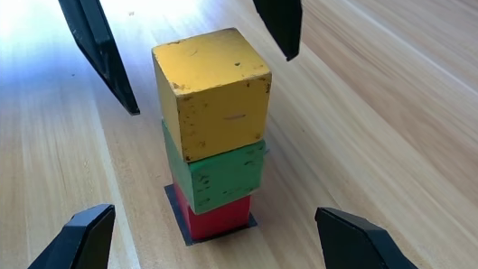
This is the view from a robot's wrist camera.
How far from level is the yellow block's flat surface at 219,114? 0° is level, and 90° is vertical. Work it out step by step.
Normal (right, down, forward): x=0.37, y=0.53, z=-0.76
Up: x=0.01, y=-0.74, z=-0.67
Result: 83°

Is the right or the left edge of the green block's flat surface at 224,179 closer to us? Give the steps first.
Normal (right, down, forward): x=0.44, y=0.60, z=-0.67
Result: the left edge

